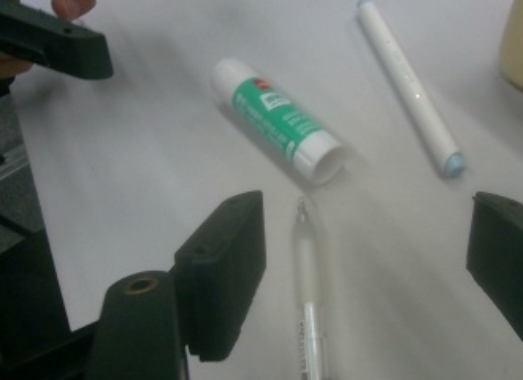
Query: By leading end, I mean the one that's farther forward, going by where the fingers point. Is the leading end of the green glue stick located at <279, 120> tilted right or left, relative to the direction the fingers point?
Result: Left
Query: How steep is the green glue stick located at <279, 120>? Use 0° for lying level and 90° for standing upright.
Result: 0°
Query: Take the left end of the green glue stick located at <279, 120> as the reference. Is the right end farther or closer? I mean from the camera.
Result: Closer
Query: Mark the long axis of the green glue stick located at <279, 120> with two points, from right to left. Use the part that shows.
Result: <336, 171> and <217, 64>
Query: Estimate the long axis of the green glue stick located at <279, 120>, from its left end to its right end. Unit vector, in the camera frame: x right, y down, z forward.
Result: (0.57, 0.62, -0.53)
